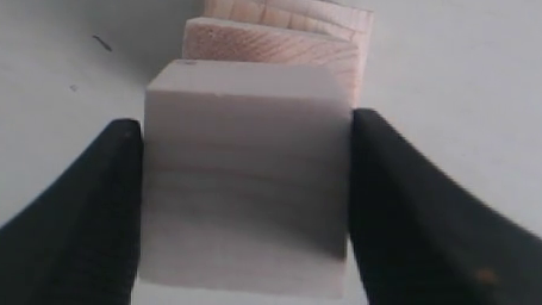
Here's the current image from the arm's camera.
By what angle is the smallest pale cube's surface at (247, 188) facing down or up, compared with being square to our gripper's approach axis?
20 degrees up
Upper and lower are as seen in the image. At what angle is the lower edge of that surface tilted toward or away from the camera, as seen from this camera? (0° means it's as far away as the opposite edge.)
19 degrees away from the camera
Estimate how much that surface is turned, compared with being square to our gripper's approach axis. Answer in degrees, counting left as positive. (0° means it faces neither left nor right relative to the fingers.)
3
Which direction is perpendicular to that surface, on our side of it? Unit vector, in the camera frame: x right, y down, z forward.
(0.03, 0.26, -0.96)
